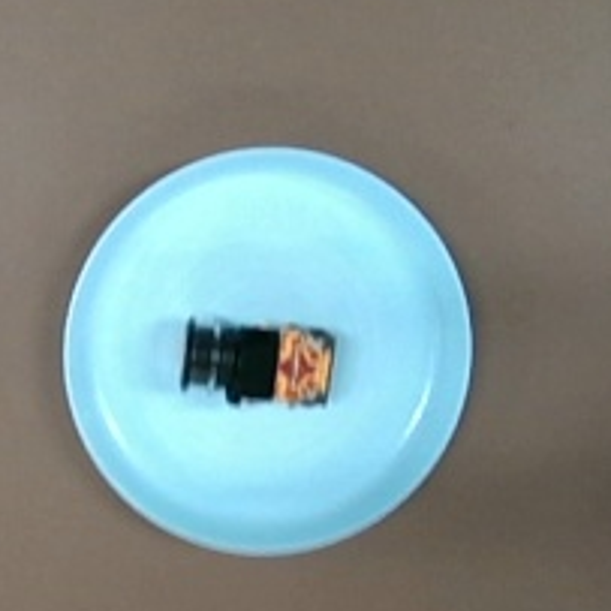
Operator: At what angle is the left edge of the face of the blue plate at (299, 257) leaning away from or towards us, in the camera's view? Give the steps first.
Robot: Normal (right, down, forward): (0.13, 0.09, -0.99)
Result: 7 degrees towards us
